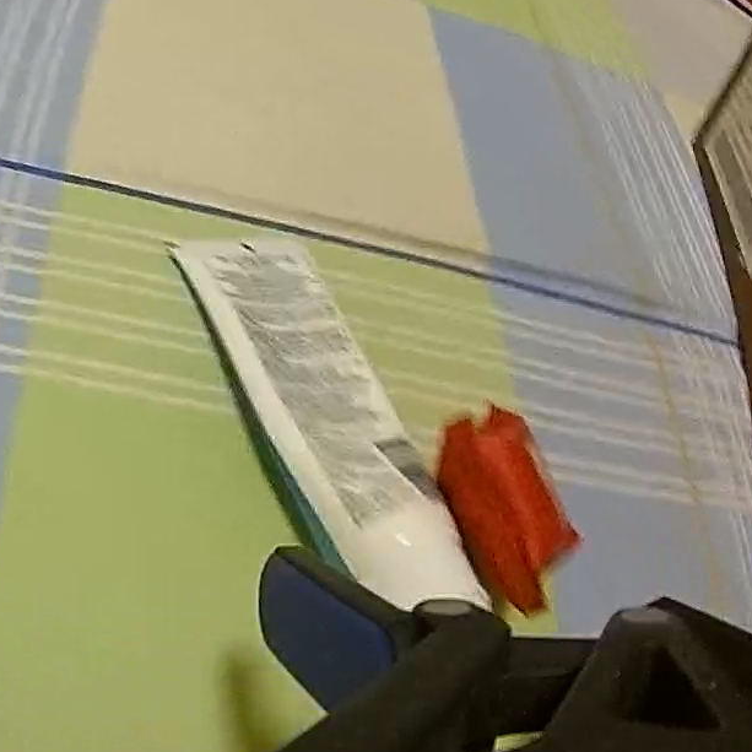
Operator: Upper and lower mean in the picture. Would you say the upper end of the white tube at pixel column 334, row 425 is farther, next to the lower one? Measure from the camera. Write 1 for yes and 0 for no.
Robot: 1
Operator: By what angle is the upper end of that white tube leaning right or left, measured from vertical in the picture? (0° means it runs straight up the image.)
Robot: Left by 27°
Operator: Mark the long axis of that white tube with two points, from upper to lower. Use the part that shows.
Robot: column 218, row 215 and column 438, row 639
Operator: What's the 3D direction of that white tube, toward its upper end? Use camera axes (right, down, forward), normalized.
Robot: [-0.41, -0.65, 0.64]
